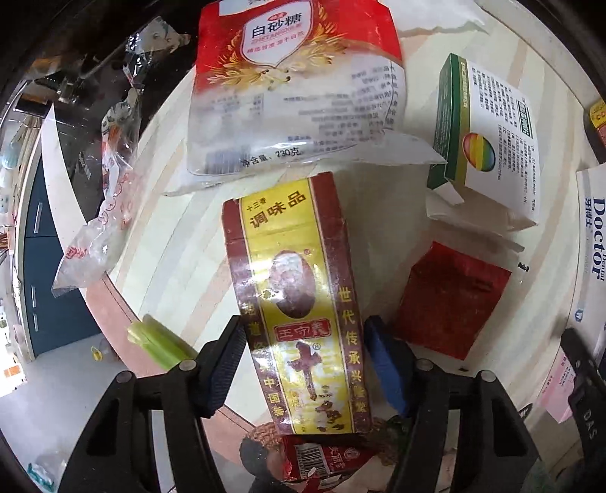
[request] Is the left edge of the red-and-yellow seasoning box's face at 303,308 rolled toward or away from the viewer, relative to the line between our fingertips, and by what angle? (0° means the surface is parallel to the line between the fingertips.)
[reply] 13 degrees away from the viewer
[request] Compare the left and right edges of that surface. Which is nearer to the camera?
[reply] The right edge
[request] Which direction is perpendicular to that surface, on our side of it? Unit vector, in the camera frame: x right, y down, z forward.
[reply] (-0.23, 0.03, -0.97)
